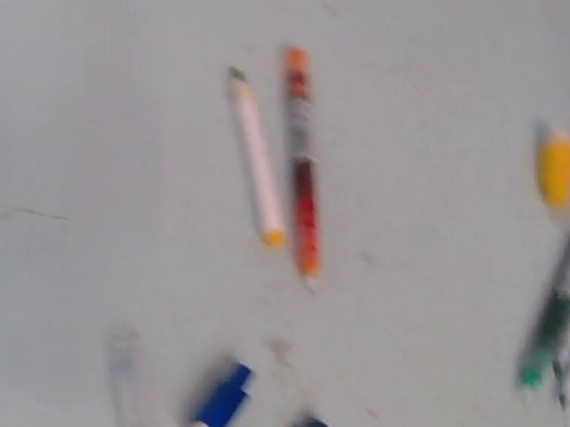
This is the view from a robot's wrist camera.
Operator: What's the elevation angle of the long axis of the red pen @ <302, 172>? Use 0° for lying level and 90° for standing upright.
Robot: 0°
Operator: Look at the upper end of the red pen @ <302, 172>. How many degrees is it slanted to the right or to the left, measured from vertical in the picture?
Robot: 3° left
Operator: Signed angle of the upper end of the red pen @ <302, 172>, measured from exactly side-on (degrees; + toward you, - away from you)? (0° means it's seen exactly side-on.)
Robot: -26
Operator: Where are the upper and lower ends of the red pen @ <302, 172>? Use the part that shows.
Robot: <295, 47> and <308, 287>
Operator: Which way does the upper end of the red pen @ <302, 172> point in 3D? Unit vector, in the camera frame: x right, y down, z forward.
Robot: x=-0.08, y=-0.92, z=0.37
